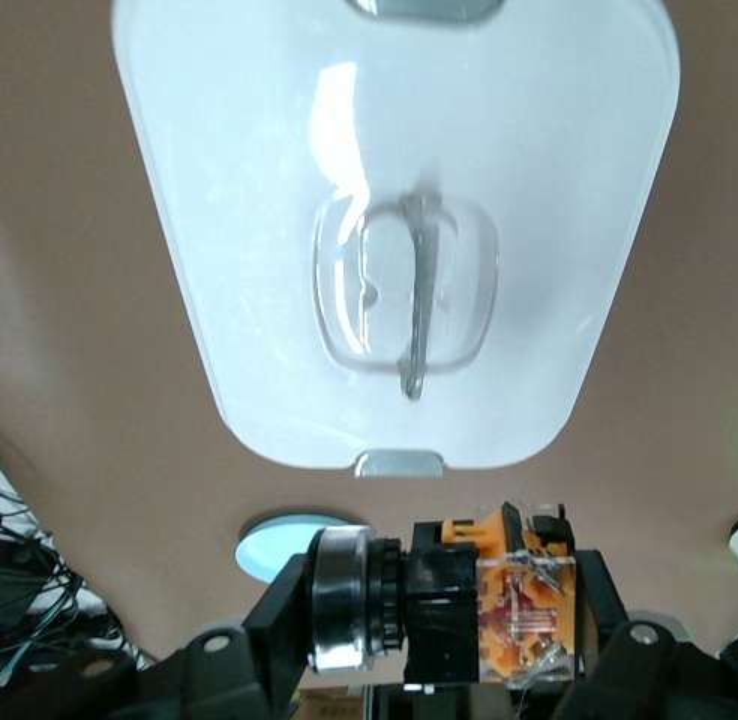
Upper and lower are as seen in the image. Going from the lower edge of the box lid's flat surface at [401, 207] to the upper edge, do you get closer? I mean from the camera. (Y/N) Y
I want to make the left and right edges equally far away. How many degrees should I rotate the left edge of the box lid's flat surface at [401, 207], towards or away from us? Turn it 2 degrees towards us.
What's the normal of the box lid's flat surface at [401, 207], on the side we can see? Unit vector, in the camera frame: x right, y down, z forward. (-0.06, 0.69, -0.72)
